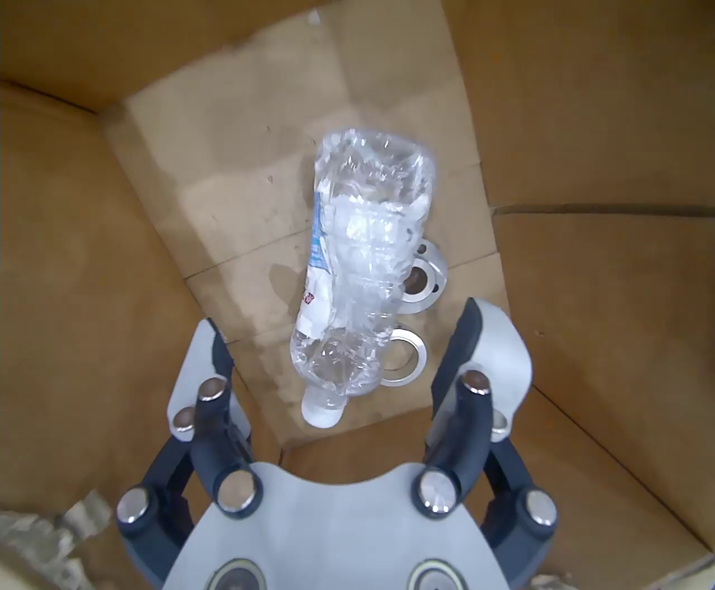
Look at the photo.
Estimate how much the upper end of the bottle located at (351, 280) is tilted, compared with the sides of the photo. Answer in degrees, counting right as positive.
10
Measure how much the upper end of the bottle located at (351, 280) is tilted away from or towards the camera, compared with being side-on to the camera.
Towards by 25 deg
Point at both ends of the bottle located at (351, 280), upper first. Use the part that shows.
(377, 131) and (326, 428)
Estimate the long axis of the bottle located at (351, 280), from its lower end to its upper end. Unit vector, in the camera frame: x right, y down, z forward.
x=0.17, y=-0.92, z=-0.37
